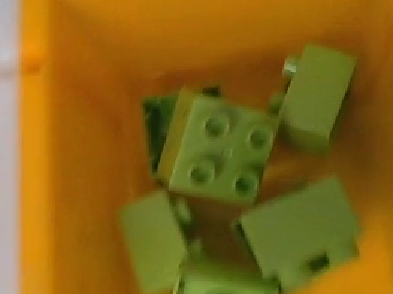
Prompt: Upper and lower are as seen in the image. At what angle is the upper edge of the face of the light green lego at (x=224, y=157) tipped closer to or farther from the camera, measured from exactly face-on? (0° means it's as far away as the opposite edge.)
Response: Farther by 6 degrees.

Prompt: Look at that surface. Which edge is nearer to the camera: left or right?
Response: Left.

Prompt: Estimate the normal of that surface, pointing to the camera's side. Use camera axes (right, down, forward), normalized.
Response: [0.16, -0.11, -0.98]

